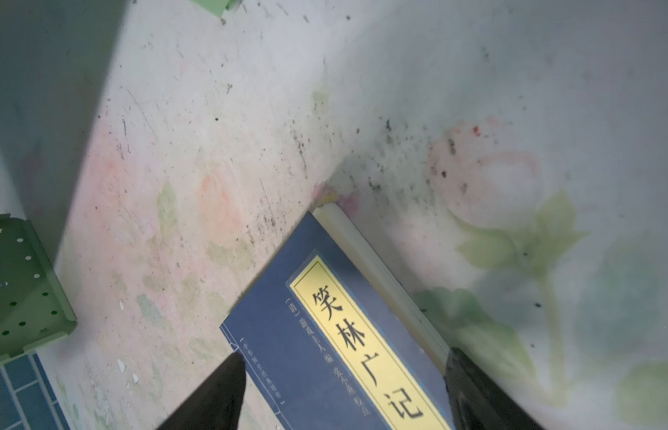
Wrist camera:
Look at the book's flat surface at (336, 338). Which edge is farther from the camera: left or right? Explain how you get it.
Normal (right, down, forward): [-0.51, 0.16, -0.84]
Result: Left

